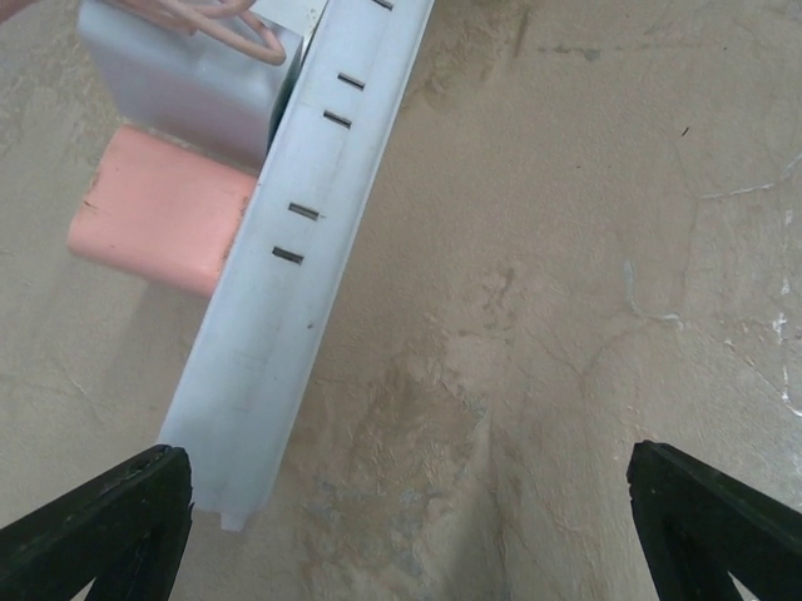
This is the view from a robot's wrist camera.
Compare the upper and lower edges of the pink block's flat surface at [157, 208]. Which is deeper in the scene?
upper
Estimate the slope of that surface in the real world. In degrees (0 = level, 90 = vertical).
24 degrees
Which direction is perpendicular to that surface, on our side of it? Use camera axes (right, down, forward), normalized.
[0.08, -0.17, -0.98]
